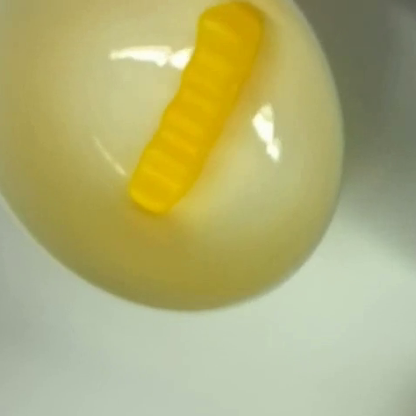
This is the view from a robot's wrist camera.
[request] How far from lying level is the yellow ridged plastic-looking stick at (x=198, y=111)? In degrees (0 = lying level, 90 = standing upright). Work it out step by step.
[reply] Ends: upper (x=250, y=4); lower (x=149, y=212)
Axis, lower to upper (right, down, forward): x=0.43, y=-0.81, z=-0.41
Up: x=-0.40, y=0.31, z=-0.87
Result: 4 deg
